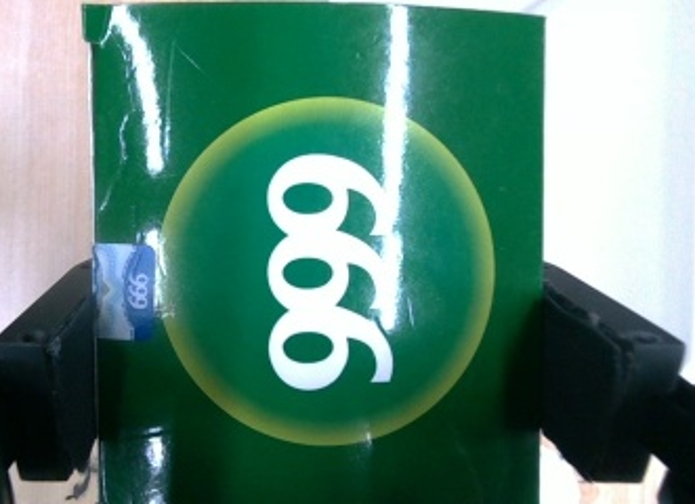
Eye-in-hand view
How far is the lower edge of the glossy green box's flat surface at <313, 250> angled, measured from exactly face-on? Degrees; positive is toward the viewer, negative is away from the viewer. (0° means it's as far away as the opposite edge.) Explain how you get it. Normal (right, down, forward): x=0.20, y=0.05, z=-0.98
Result: -3
